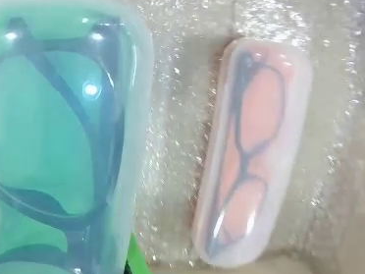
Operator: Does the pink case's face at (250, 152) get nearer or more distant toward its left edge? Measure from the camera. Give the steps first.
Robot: Normal (right, down, forward): [0.32, 0.30, -0.90]
Result: nearer
